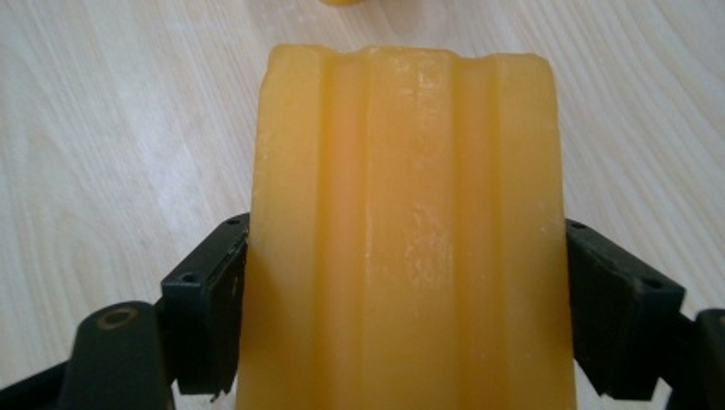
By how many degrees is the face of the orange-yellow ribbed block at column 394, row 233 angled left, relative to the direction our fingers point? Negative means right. 1
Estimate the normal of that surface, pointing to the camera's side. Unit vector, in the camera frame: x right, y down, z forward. x=0.00, y=-0.16, z=-0.99
